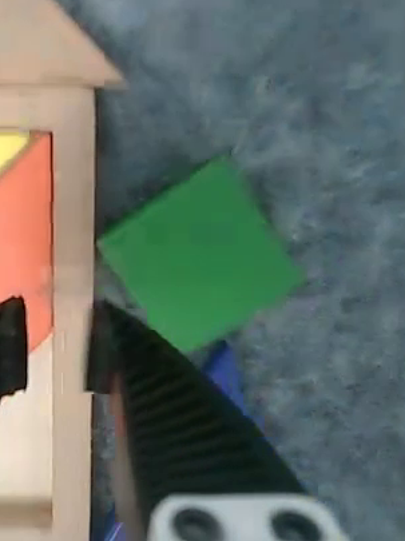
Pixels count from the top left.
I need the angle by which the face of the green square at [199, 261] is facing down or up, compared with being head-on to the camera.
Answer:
Down by 15°.
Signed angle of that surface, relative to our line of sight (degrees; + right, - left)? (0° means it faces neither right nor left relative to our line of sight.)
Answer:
11
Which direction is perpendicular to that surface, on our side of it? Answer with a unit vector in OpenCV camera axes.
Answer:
[0.18, 0.27, -0.95]
